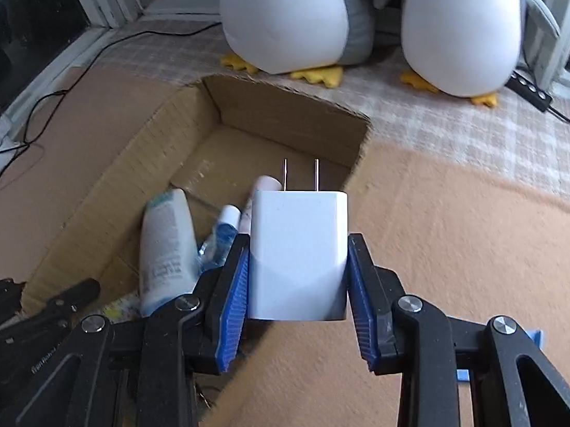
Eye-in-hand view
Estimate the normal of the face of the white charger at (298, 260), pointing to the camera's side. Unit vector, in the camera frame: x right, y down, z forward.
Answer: x=-0.06, y=-0.15, z=-0.99
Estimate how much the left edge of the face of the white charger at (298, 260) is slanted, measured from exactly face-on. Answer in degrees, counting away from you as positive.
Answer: 1
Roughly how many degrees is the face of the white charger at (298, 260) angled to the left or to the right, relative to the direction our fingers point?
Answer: left by 2 degrees
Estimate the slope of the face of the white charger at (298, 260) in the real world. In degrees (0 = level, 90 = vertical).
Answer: 20 degrees
